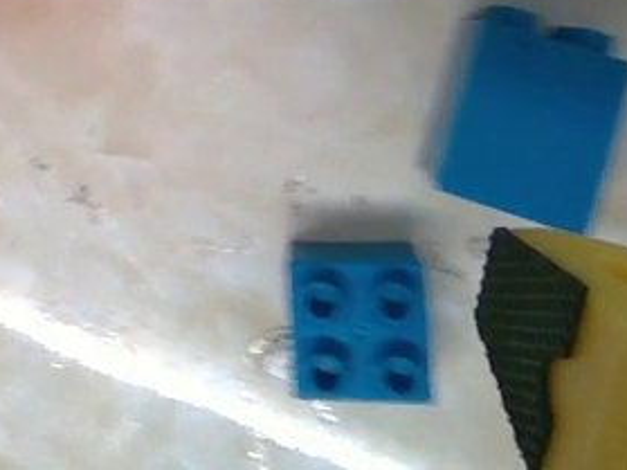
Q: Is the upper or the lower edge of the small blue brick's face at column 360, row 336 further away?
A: lower
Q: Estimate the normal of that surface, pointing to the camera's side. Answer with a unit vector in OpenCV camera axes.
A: [-0.02, 0.20, -0.98]
